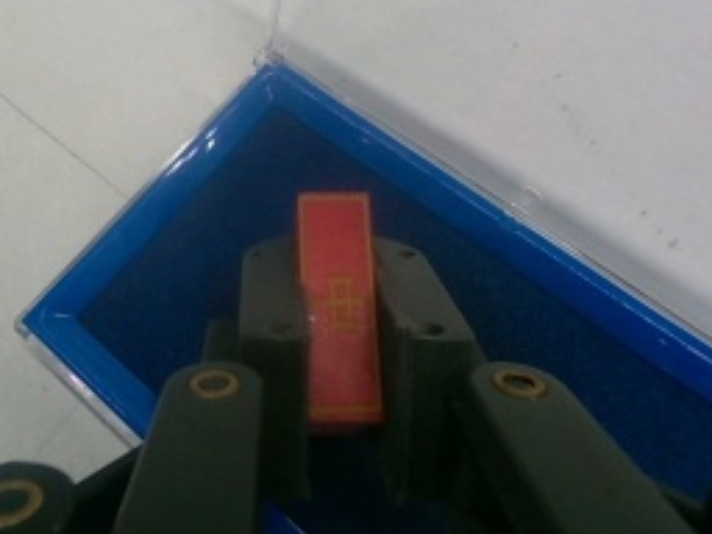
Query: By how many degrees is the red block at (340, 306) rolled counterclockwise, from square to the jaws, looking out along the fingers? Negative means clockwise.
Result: 2
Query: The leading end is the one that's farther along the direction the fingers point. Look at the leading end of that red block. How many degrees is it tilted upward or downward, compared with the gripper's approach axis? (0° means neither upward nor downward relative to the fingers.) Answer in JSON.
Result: {"direction": "up", "degrees": 52}
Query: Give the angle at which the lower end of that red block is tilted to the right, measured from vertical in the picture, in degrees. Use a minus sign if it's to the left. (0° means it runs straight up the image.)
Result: 4
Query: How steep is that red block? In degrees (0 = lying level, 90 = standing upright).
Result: 1 degree.
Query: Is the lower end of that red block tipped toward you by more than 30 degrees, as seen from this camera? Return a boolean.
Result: False
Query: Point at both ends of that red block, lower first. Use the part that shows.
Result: (347, 426) and (333, 191)
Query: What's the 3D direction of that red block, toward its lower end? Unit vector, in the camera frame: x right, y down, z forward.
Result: [0.07, 0.94, -0.33]
